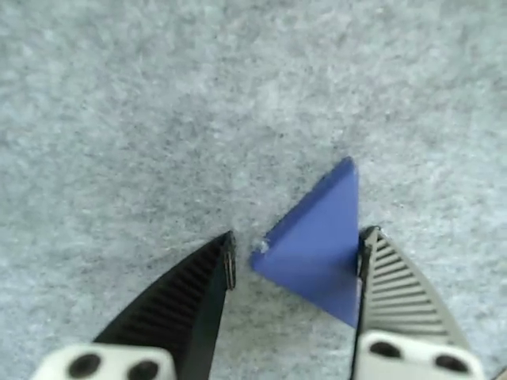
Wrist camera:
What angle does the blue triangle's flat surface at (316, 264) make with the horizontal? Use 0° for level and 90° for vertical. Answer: 1°
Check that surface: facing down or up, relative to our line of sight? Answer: down
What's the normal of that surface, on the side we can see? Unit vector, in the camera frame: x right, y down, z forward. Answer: [-0.03, 0.55, -0.84]
